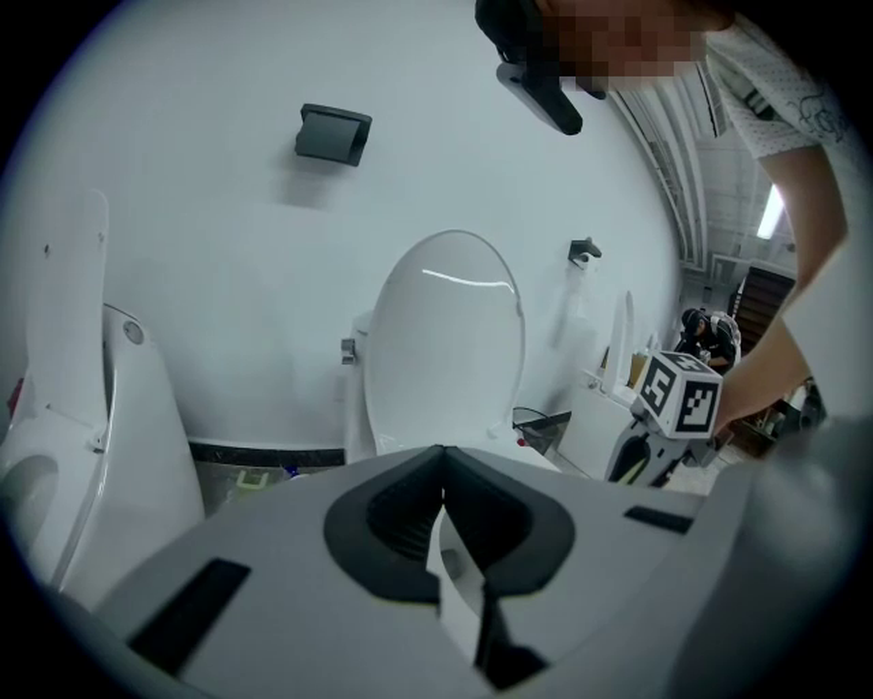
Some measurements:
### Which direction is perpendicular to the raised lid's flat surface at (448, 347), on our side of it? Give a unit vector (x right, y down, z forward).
(0.43, 0.13, -0.89)

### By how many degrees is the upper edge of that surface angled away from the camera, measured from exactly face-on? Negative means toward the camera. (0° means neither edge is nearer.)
-8

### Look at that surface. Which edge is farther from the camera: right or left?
The right edge.

